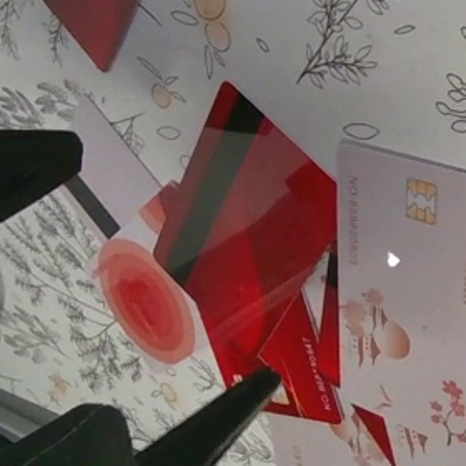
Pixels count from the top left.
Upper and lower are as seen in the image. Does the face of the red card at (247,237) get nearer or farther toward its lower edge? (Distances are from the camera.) farther
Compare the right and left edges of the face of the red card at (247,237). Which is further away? the left edge
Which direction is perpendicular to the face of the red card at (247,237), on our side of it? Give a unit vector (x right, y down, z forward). [-0.69, 0.41, -0.59]
